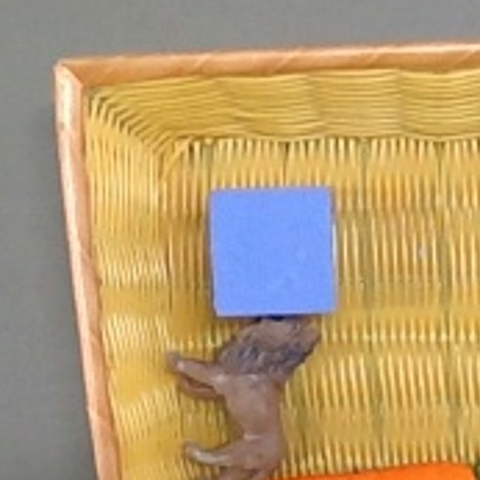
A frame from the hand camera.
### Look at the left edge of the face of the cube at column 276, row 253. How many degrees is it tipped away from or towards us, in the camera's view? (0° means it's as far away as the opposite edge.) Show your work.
Normal (right, down, forward): [-0.16, -0.06, -0.99]
Result: 7 deg away.

